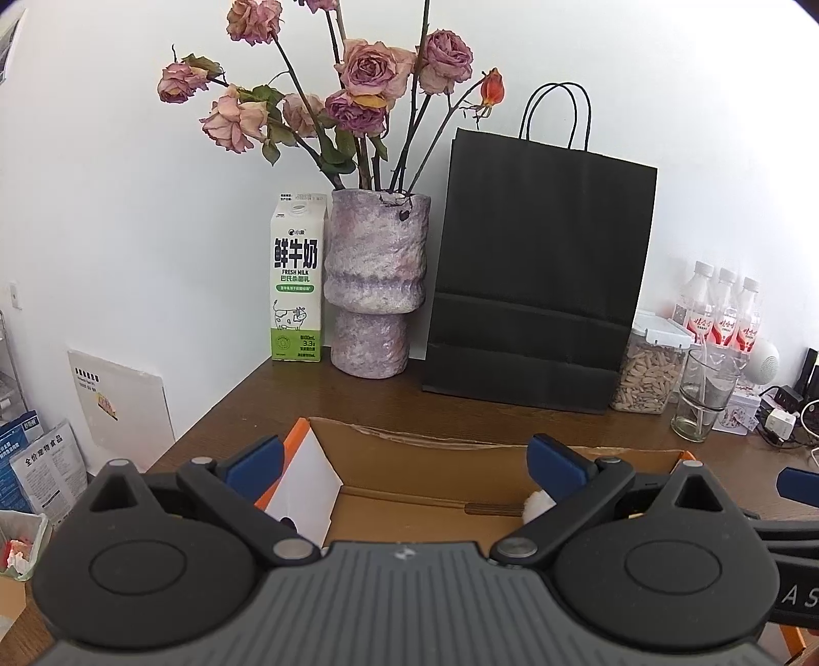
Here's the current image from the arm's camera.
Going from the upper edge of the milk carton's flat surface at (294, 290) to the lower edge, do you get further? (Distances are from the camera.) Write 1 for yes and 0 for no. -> 1
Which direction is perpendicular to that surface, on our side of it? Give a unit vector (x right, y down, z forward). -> x=0.11, y=0.32, z=-0.94
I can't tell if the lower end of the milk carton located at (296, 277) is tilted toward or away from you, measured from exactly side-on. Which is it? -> Away.
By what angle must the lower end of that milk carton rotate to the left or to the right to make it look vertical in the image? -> Turn it 1 deg right.
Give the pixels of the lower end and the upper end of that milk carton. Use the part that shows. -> (296, 361) and (300, 193)
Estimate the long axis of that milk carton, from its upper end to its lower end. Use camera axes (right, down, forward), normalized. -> x=-0.09, y=0.95, z=0.30
